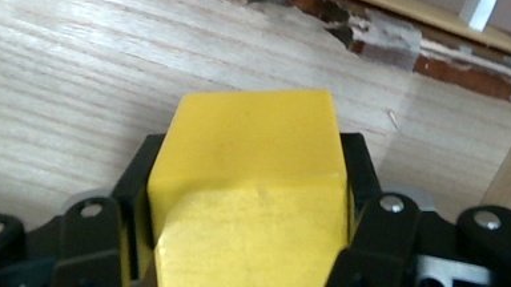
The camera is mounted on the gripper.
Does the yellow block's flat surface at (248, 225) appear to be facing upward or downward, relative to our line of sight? down
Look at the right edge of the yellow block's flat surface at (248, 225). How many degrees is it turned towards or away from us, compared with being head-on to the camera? towards by 5 deg
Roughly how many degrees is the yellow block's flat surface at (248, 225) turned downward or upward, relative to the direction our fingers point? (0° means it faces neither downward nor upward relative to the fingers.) down by 6 deg
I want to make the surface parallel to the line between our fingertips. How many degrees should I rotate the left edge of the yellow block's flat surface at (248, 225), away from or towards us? turn it towards us by 1 deg
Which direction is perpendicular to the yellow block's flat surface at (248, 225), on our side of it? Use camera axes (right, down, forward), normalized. [-0.06, 0.52, -0.85]
